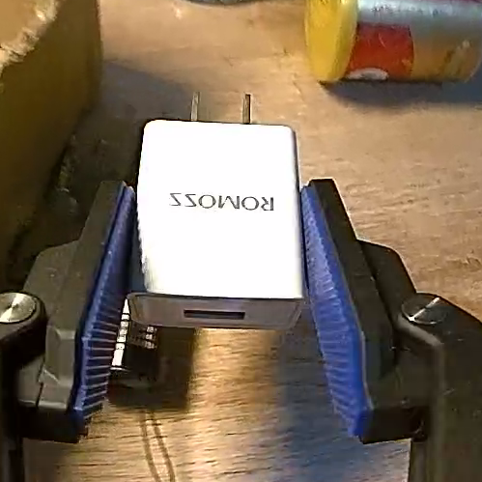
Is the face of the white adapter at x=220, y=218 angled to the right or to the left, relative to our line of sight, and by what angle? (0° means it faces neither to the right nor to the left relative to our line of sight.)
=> right by 3 degrees
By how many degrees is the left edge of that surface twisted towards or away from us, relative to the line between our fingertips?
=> towards by 3 degrees
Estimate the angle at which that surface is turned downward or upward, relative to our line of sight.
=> up by 25 degrees
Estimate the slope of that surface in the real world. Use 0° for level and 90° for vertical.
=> 5 degrees
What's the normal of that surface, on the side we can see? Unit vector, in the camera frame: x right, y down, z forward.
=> [0.08, -0.39, -0.92]
